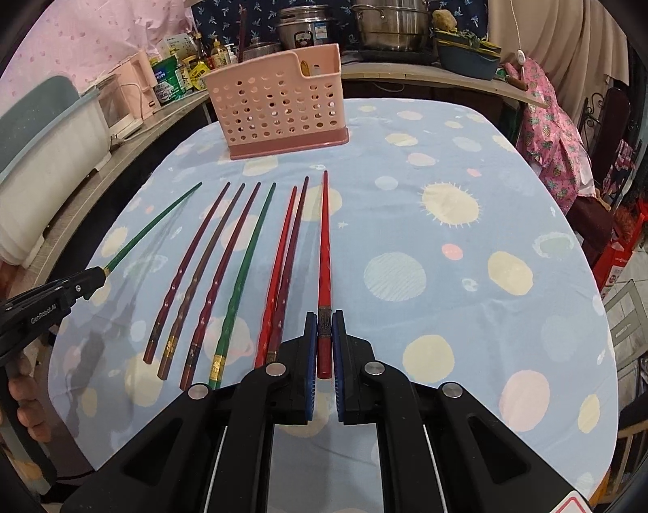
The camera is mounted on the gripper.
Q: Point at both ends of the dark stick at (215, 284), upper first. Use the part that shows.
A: (259, 182) and (184, 390)
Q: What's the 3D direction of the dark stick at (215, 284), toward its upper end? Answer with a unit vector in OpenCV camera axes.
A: (0.11, -0.80, 0.59)
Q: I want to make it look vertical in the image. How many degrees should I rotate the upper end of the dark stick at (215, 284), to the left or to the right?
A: Turn it 20 deg left.
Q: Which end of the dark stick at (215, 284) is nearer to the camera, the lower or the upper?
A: Lower.
